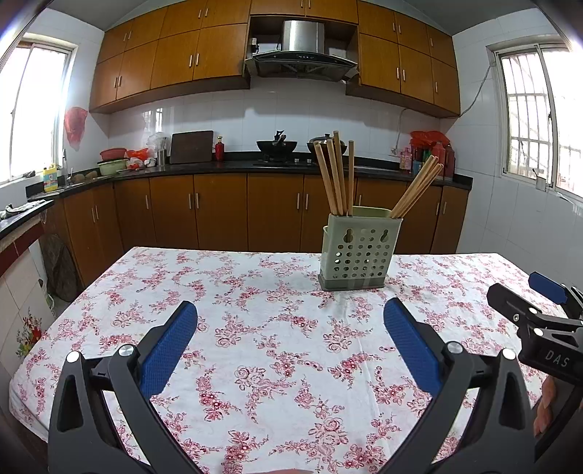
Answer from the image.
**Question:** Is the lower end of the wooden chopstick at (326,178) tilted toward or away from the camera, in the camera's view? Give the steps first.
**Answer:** Ends: lower (335,215); upper (316,141)
Axis, upper to lower (right, down, forward): x=0.30, y=0.66, z=0.69
Result: away

